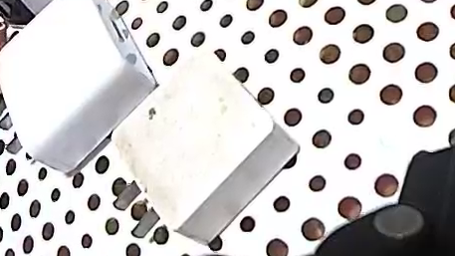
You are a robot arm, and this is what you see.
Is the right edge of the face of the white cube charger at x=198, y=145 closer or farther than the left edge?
closer
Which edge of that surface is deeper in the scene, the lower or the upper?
upper
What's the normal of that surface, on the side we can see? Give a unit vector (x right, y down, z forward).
(-0.46, -0.32, -0.83)
